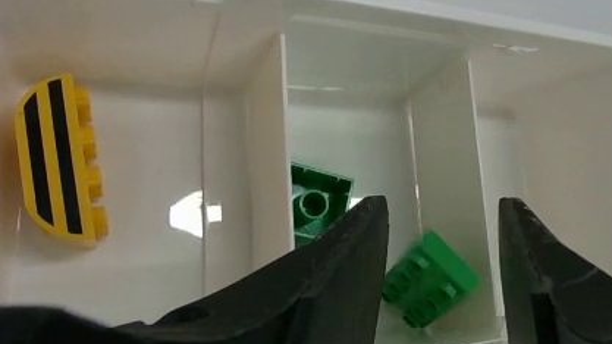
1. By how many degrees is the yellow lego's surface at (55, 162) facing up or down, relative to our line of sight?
Up by 13 degrees
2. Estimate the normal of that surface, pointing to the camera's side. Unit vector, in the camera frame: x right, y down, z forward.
[0.25, -0.21, -0.95]
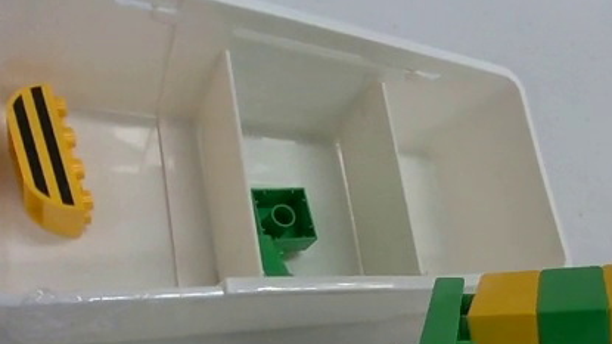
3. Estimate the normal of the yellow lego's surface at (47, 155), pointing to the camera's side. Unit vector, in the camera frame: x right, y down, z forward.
[0.35, -0.47, -0.81]
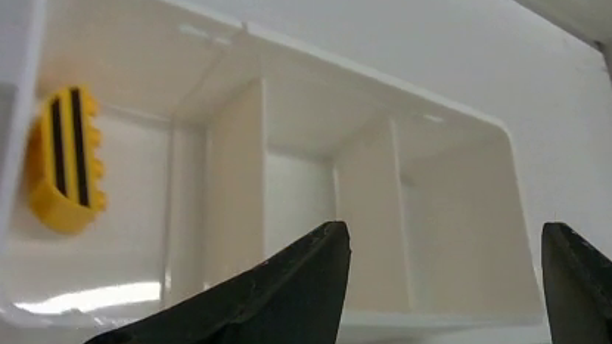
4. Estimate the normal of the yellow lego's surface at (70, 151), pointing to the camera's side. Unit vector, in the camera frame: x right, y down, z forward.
[0.49, -0.36, -0.79]
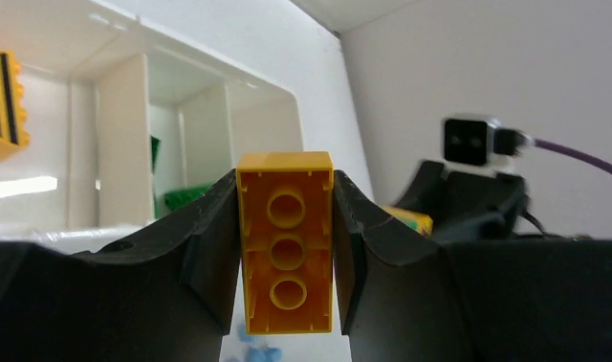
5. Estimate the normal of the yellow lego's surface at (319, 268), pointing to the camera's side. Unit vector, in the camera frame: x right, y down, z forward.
[0.05, 0.28, -0.96]
